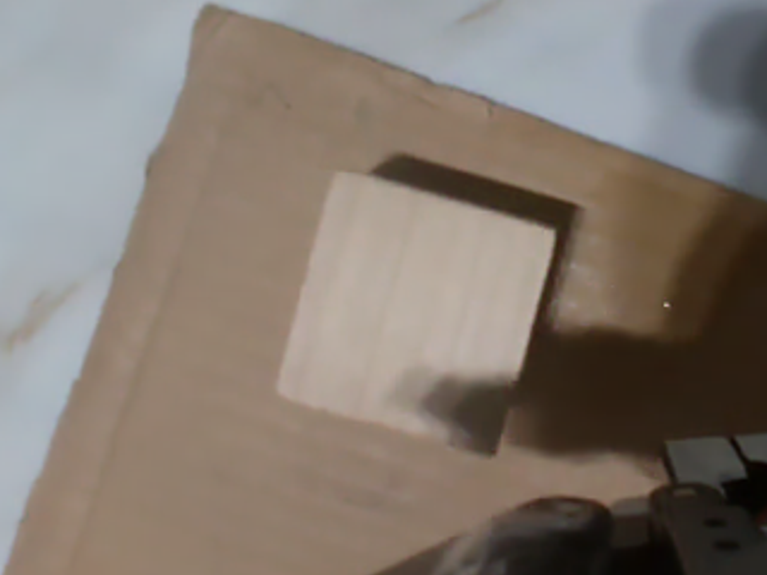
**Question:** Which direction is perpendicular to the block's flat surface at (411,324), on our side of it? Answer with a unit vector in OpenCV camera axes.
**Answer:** x=-0.12, y=0.07, z=-0.99

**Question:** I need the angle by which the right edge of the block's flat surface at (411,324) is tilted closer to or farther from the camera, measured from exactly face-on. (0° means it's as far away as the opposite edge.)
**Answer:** closer by 5°

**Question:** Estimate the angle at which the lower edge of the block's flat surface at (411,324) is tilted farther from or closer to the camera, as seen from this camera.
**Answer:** farther by 6°

